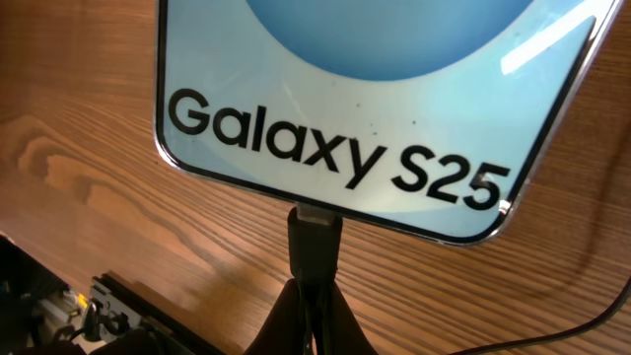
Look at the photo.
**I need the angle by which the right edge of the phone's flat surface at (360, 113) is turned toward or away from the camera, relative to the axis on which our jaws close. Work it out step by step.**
Normal (right, down, forward): x=-0.15, y=0.31, z=-0.94
Line between the fingertips: x=1.00, y=0.01, z=0.00
Result: 9° toward

